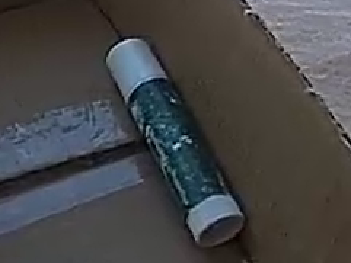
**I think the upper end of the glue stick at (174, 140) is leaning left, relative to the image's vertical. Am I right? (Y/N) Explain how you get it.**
Ends: upper (118, 40); lower (226, 243)
Result: Y

